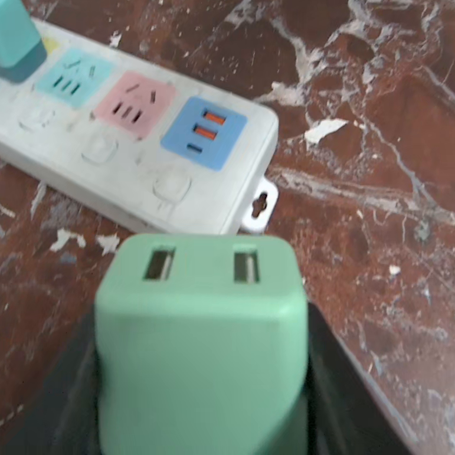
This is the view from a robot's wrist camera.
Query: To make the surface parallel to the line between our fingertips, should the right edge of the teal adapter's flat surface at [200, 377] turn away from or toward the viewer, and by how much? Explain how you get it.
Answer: Normal (right, down, forward): x=-0.02, y=0.39, z=-0.92
Line between the fingertips: x=1.00, y=-0.01, z=0.05
Result: Turn it 4 degrees away from the viewer.
